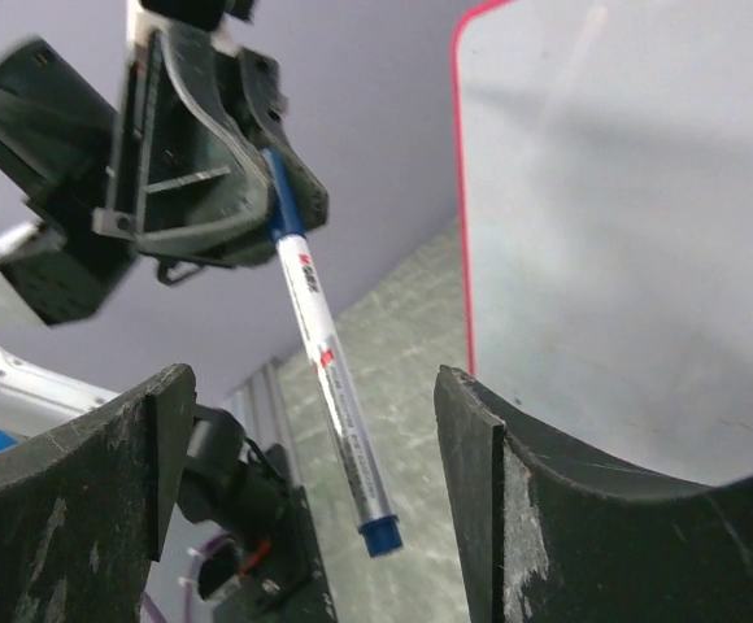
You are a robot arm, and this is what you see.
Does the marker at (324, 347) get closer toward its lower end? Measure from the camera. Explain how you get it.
Ends: lower (388, 553); upper (264, 150)
Axis, upper to lower (right, down, forward): [0.31, 0.81, -0.50]
Result: Yep.
